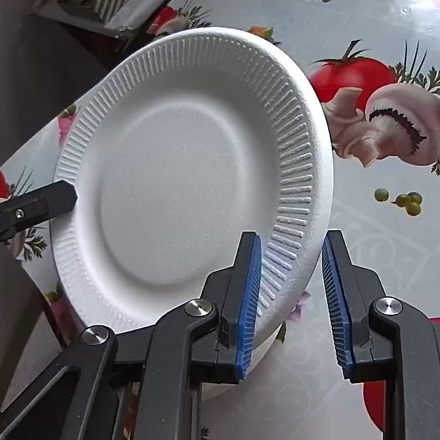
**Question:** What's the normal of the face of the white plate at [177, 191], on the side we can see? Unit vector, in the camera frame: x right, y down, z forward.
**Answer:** [-0.50, -0.15, -0.85]

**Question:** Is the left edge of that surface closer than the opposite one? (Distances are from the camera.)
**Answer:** no

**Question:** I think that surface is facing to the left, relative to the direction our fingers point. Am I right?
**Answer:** yes

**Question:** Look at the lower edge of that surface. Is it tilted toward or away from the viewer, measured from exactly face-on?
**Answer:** toward

